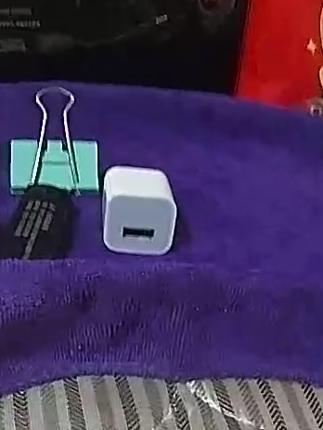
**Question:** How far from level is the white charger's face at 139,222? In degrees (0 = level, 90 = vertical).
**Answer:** 88 deg.

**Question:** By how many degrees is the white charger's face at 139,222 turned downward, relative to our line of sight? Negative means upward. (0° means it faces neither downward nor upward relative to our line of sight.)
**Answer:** 26

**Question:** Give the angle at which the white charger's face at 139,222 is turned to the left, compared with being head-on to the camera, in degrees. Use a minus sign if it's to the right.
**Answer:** -5

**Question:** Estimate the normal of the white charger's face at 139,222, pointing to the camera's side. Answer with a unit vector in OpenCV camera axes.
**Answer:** (0.11, 0.42, -0.90)

